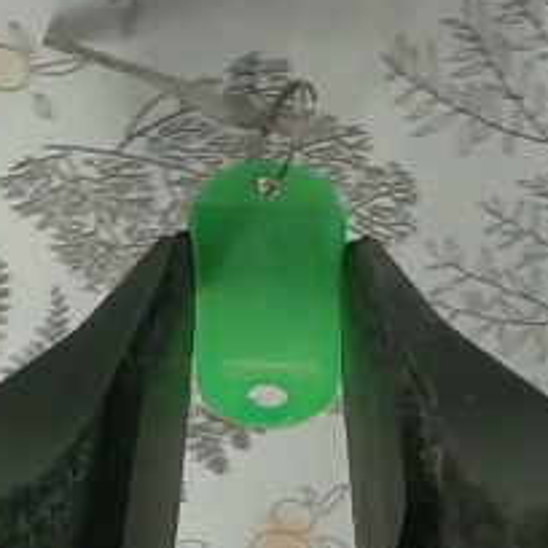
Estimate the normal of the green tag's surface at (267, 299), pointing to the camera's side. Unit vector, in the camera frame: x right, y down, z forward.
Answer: [0.06, 0.45, -0.89]
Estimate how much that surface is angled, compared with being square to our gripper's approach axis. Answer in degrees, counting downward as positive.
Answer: -31
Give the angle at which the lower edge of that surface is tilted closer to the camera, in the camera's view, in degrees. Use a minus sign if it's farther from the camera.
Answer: -28
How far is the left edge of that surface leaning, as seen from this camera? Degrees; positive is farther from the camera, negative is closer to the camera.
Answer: -4
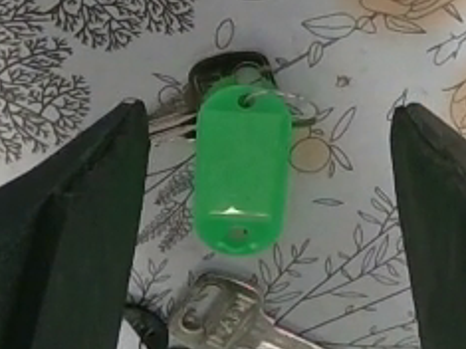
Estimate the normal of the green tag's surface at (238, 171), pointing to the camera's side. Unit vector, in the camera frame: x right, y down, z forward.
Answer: [-0.04, 0.39, -0.92]
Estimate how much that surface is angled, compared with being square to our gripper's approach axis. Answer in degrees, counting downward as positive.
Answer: -38
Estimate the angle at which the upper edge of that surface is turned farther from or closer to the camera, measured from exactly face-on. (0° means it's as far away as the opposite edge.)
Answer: closer to the camera by 23°
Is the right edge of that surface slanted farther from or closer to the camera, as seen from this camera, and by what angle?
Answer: closer to the camera by 2°
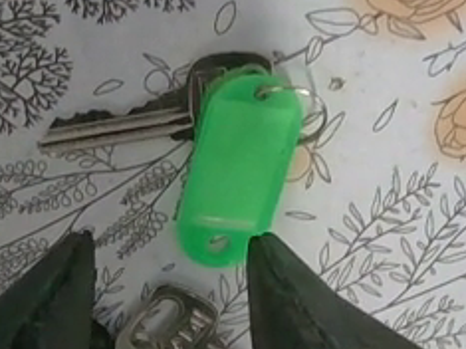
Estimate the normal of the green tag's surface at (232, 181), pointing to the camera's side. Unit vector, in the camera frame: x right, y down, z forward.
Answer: [0.16, 0.47, -0.87]
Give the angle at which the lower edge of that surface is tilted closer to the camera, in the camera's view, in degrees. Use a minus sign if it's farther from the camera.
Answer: -29
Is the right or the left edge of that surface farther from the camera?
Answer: the right edge
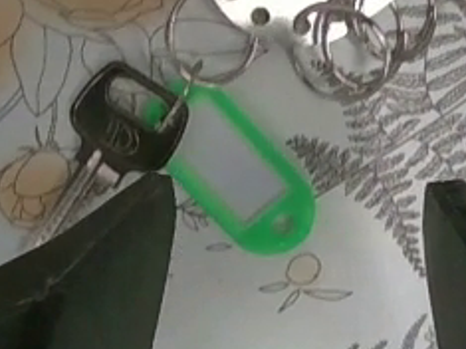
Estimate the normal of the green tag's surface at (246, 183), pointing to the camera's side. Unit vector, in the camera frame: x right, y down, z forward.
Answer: [0.05, 0.25, -0.97]
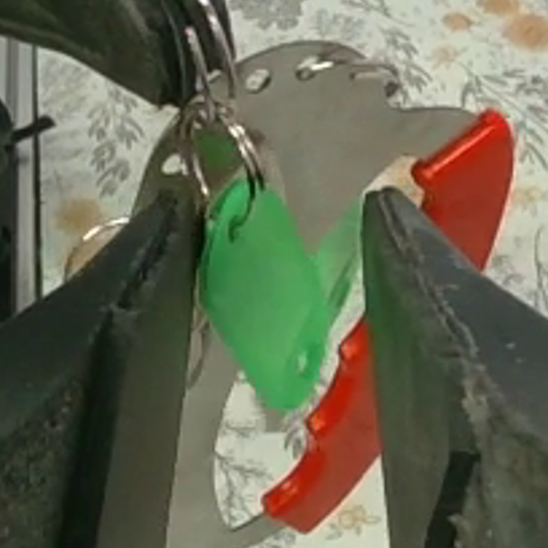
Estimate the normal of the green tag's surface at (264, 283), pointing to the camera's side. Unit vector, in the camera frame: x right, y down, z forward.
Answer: [0.29, 0.50, -0.82]
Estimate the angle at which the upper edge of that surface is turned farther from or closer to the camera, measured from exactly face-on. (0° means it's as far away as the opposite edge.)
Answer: closer to the camera by 32°
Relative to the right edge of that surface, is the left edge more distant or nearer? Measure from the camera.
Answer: nearer
